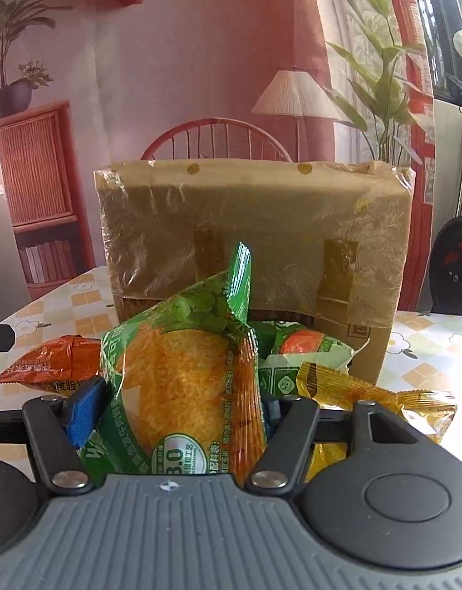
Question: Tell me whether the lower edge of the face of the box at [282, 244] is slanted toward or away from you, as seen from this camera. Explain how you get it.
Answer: Normal (right, down, forward): [-0.31, 0.42, -0.85]
Result: Away.

